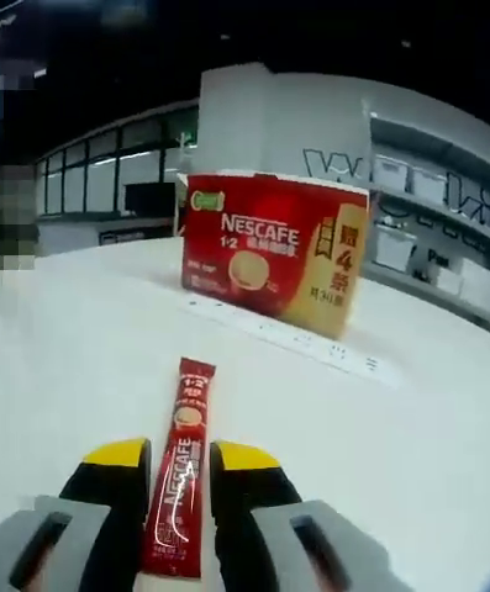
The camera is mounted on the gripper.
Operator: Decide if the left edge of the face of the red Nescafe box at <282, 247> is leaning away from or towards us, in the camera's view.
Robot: away from us
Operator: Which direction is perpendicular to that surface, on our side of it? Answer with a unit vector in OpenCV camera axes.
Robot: x=-0.51, y=0.22, z=-0.83
